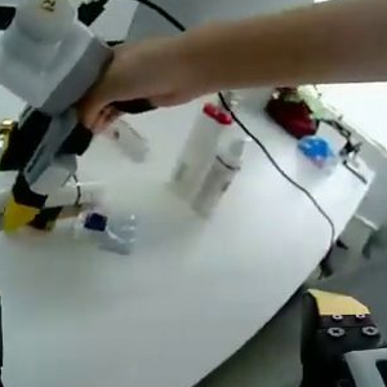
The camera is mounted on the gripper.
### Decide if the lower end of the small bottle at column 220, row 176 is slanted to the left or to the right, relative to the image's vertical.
To the left.

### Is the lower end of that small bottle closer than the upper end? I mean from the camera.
No.

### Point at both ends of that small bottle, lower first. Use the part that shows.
column 198, row 213 and column 241, row 138

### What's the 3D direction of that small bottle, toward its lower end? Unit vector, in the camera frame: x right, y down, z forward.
[-0.43, 0.76, 0.48]

